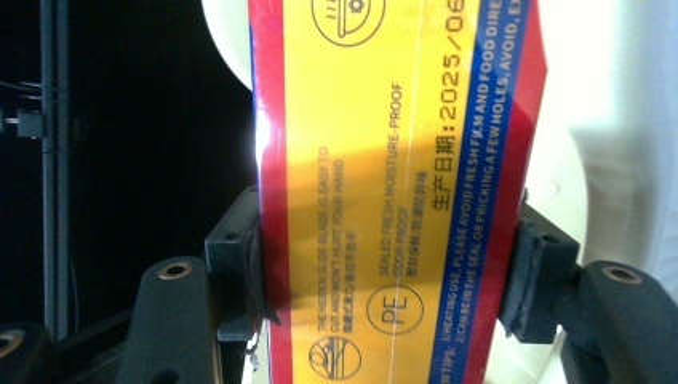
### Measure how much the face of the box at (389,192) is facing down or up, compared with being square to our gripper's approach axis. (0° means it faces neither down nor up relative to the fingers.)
1° up

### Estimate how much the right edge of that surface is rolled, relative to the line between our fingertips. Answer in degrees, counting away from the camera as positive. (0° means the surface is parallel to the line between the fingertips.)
-3

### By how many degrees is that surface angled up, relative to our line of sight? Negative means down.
-17

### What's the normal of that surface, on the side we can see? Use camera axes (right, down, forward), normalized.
(-0.05, 0.29, -0.95)

